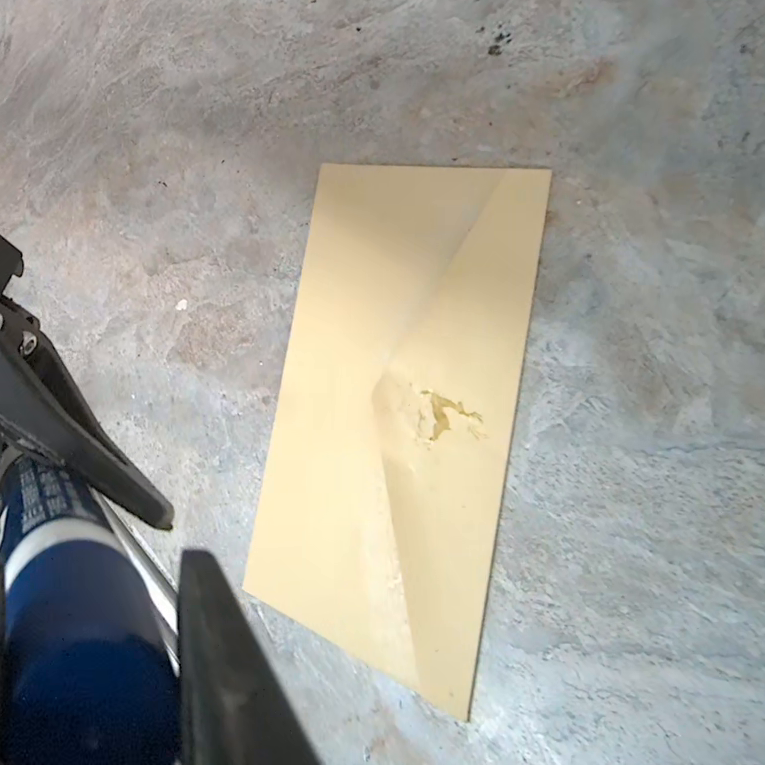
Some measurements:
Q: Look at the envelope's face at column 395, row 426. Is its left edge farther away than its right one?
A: Yes.
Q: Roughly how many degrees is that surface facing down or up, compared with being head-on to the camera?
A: Up by 2°.
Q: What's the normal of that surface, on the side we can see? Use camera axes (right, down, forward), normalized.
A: [-0.39, -0.07, -0.92]
